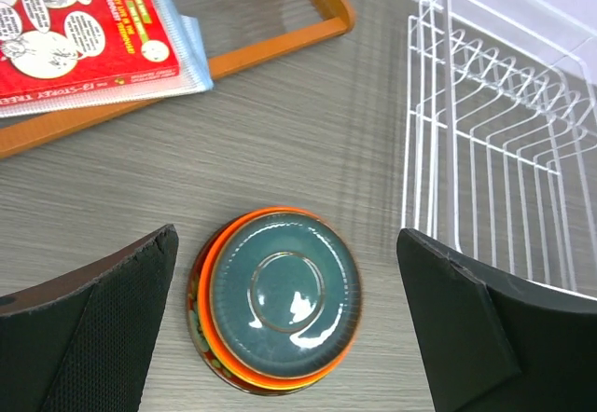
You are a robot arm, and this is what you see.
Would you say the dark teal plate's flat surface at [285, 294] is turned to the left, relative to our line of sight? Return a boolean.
false

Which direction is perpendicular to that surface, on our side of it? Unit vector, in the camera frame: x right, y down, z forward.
(0.39, -0.23, -0.89)

